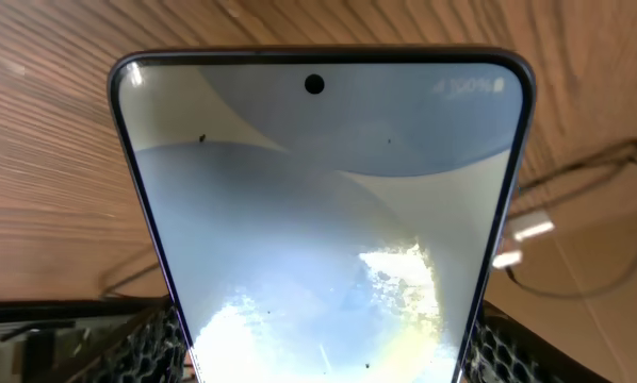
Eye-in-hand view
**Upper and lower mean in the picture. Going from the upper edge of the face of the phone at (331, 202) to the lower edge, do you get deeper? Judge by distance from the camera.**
yes

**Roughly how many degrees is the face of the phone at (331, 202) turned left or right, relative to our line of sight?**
left by 2°

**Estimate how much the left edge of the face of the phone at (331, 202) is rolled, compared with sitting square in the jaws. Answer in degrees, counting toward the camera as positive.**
-2

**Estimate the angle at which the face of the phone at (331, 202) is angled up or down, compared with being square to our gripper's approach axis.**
down by 2°

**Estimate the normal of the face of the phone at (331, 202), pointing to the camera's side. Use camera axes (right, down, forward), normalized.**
[-0.07, 0.47, -0.88]

